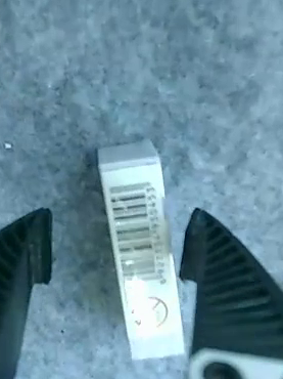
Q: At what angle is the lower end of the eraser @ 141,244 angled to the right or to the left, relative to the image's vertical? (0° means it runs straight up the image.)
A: to the right by 8°
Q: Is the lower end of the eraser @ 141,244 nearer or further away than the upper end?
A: further away
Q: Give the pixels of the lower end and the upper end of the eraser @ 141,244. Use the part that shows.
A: 157,357 and 126,144
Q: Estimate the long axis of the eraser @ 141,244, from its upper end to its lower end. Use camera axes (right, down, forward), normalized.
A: x=0.12, y=0.90, z=0.42
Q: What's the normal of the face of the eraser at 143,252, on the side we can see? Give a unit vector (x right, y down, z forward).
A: x=0.12, y=0.41, z=-0.91
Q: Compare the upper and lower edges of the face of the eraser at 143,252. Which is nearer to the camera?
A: the upper edge
